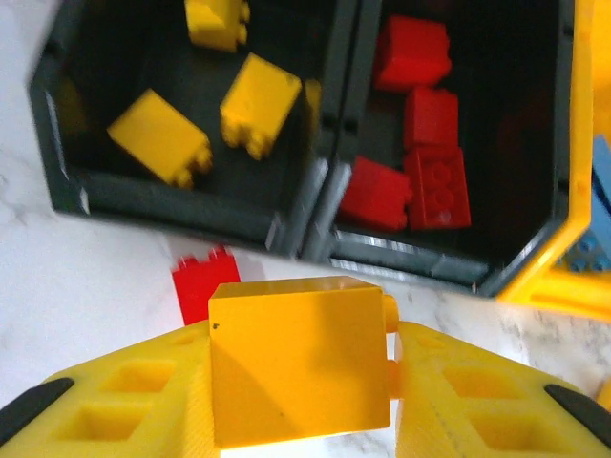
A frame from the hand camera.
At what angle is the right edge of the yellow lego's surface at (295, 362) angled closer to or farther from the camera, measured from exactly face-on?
farther by 4°
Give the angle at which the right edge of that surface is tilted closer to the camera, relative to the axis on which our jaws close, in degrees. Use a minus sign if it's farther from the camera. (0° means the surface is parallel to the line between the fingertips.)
-6
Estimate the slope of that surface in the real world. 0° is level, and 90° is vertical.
9°
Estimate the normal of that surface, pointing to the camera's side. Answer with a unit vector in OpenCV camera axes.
(0.09, -0.02, -1.00)
